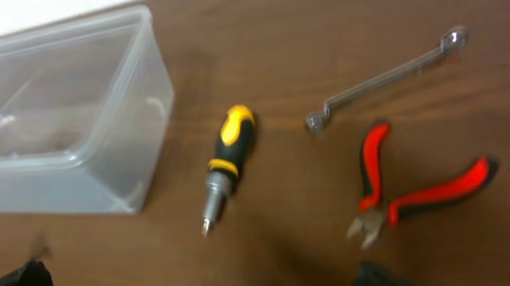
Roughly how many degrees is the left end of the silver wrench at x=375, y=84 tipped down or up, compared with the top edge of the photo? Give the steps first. Ends: left x=302, y=120; right x=471, y=36
Result: 26° down
